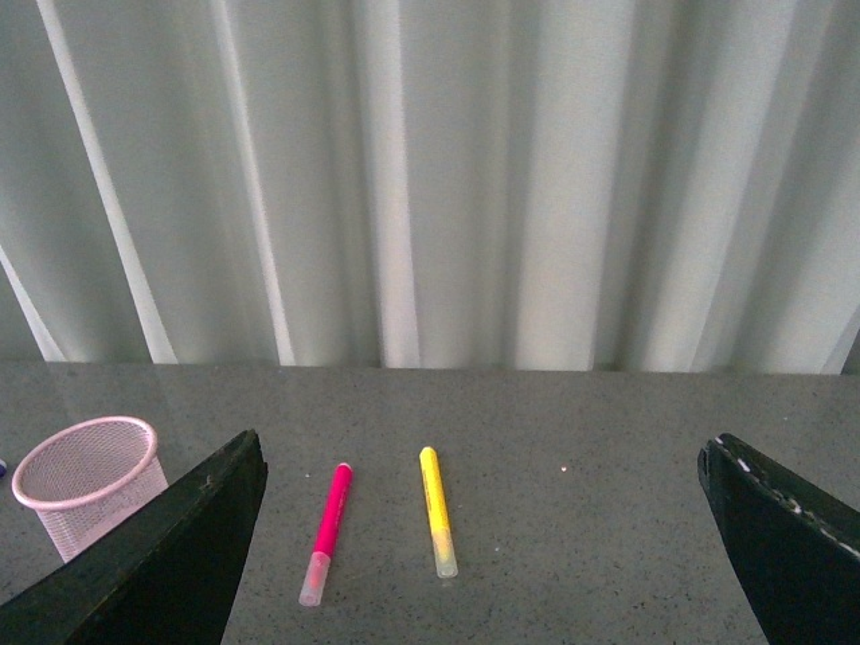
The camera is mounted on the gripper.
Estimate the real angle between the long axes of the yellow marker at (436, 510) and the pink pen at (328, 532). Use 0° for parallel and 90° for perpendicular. 11°
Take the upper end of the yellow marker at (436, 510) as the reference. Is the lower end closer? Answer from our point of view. yep
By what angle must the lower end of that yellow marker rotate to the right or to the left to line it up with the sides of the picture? turn it 9° to the left
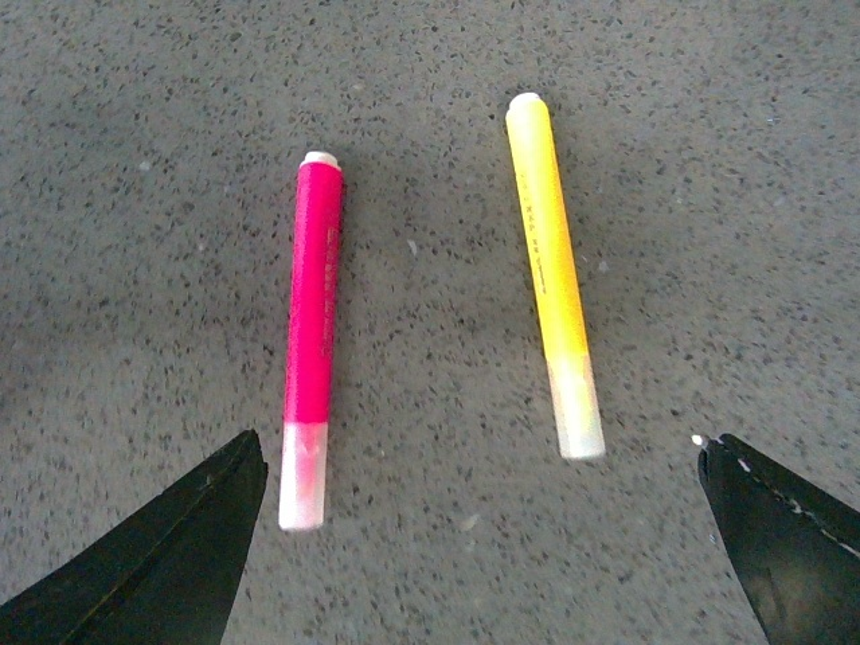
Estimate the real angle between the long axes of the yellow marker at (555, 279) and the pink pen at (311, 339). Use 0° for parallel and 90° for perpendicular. 10°
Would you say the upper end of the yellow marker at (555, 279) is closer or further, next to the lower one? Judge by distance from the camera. further
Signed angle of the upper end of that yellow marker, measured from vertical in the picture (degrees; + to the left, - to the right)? 9
